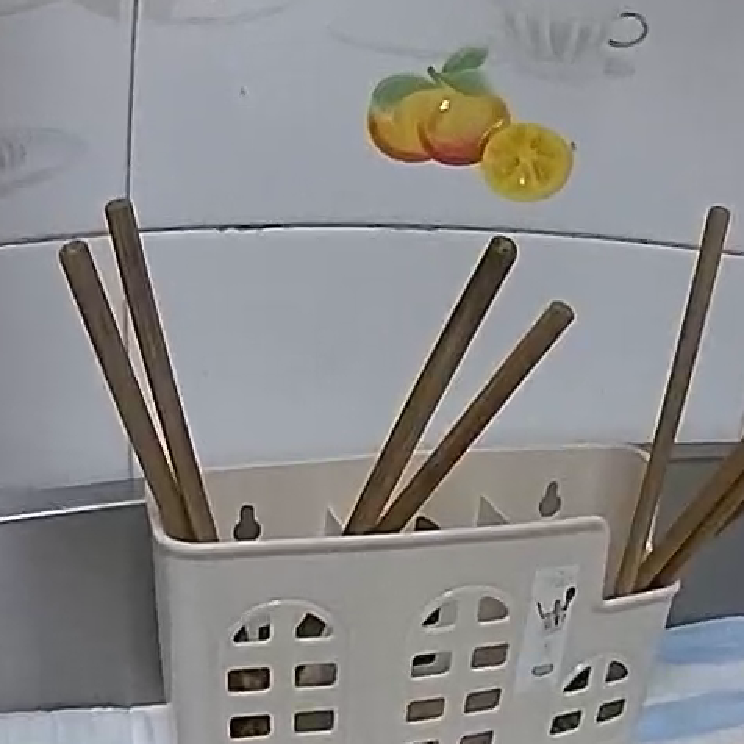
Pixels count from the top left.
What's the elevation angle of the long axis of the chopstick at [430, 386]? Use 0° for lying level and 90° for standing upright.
68°

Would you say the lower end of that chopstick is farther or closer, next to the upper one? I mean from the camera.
Farther

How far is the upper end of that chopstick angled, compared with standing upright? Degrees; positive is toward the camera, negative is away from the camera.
6

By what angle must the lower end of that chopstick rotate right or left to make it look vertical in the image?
Turn it right by 28°

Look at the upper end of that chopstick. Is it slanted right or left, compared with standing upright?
Right

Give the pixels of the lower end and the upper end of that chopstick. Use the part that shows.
[353, 537] and [509, 238]

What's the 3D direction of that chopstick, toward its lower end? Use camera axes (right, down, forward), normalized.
x=-0.40, y=0.85, z=0.35

